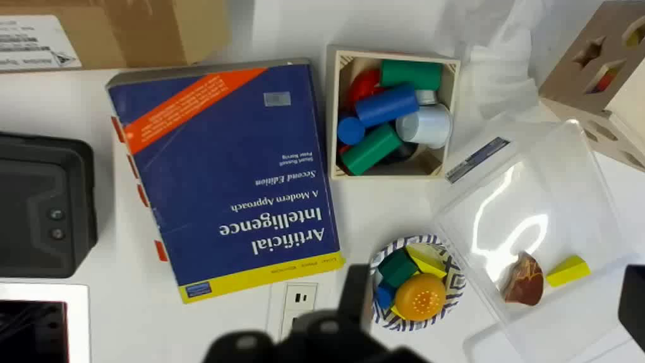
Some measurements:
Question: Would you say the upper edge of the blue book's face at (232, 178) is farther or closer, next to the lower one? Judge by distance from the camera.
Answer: closer

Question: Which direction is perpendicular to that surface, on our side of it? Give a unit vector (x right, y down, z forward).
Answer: [0.08, 0.28, -0.96]

